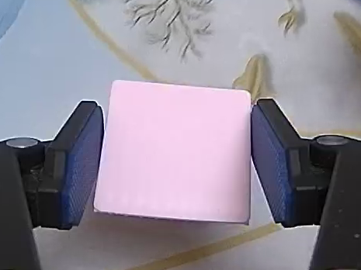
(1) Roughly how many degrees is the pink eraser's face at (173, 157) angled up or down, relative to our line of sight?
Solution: 17° up
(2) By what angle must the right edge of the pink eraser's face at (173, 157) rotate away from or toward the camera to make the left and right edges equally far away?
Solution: turn it 1° toward the camera
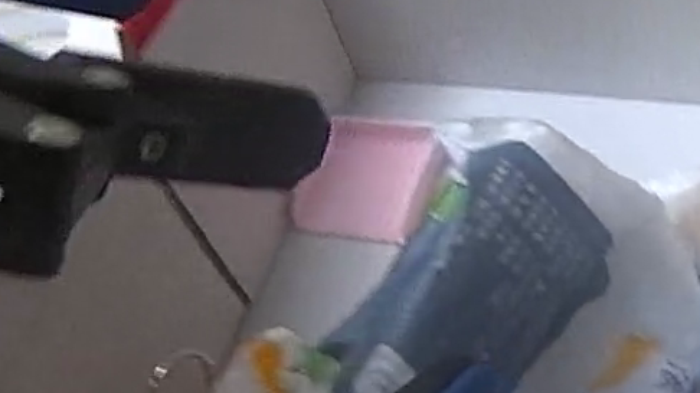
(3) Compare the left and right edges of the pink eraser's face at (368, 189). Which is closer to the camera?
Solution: right
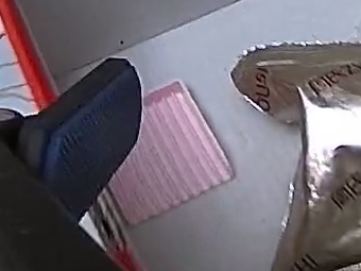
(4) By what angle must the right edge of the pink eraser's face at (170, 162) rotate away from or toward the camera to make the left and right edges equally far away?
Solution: turn it 6° away from the camera
